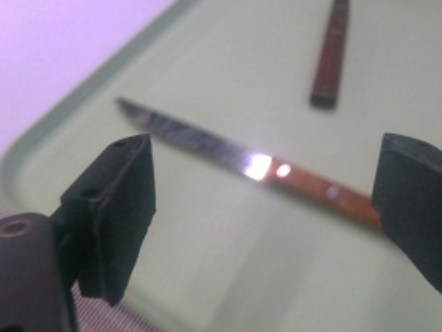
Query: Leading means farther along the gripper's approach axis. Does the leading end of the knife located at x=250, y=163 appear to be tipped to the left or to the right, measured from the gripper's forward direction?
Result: Left
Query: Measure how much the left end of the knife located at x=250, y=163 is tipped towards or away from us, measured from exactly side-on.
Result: Away by 23°
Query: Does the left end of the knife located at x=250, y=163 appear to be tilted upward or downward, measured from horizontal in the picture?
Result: Up
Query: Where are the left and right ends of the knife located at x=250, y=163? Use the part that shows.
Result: x=113, y=107 and x=386, y=218
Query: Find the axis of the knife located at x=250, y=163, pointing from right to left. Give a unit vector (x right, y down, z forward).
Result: [-0.84, -0.36, 0.40]
